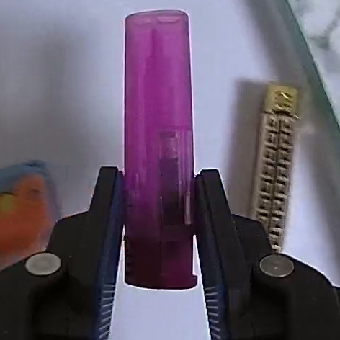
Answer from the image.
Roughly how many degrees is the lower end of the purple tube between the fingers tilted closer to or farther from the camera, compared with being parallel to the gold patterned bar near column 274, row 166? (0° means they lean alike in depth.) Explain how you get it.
Ends: lower column 159, row 290; upper column 158, row 10
Axis, upper to lower (right, down, forward): (0.01, 1.00, -0.07)
Other ends: lower column 265, row 249; upper column 281, row 83
Other axis, upper to lower: (-0.16, 0.96, -0.21)
Result: 8° farther
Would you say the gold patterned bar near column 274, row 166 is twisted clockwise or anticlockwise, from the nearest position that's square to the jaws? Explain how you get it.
Ends: upper column 281, row 83; lower column 265, row 249
Axis, lower to upper (right, down, forward): (0.16, -0.96, 0.21)
Fingers: (-0.04, -0.47, 0.88)
Result: Clockwise
